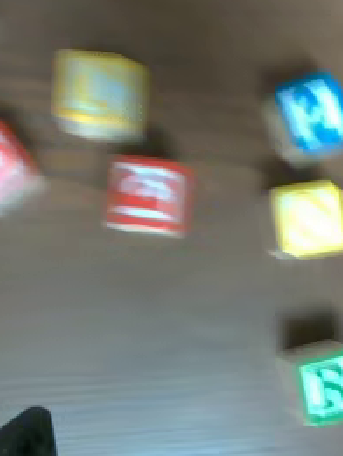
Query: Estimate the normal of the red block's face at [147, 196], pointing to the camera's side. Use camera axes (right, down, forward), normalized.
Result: [0.05, -0.07, -1.00]
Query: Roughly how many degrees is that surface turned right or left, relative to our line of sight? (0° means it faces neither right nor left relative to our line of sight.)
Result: 1 deg right
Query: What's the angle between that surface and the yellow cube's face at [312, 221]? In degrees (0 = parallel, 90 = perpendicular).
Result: 1 deg
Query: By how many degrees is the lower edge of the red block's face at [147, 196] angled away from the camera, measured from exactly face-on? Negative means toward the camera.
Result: -7
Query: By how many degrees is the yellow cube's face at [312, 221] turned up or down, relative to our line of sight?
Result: 4 deg up
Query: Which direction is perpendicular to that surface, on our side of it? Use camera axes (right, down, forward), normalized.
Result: [0.06, -0.06, -1.00]
